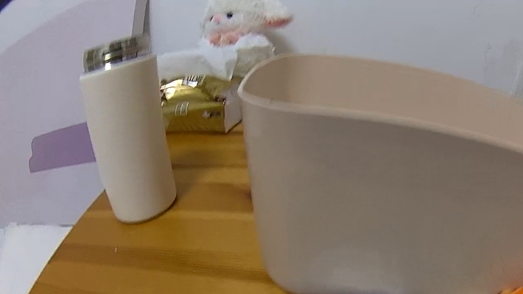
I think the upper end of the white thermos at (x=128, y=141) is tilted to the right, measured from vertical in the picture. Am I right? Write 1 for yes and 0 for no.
0
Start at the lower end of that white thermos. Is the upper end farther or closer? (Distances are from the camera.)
closer
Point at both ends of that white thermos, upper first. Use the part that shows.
(x=115, y=63) and (x=150, y=219)
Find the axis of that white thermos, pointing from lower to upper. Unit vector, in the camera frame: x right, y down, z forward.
[-0.03, -0.90, -0.44]
